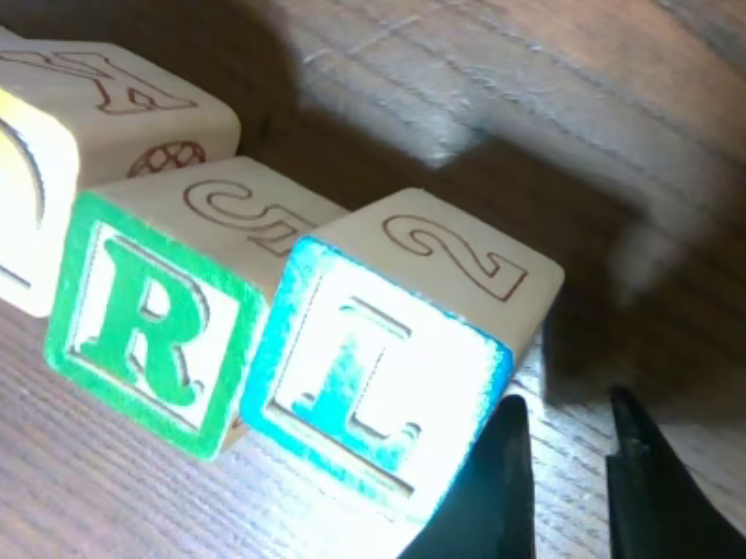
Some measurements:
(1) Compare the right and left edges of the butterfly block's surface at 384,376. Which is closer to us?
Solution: the right edge
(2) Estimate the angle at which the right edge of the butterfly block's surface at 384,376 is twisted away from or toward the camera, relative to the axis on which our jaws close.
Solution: 10° toward the camera
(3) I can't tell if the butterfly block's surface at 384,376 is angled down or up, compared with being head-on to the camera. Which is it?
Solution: down
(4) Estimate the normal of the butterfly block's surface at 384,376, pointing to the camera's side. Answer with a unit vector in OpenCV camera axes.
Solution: x=-0.44, y=0.29, z=-0.85
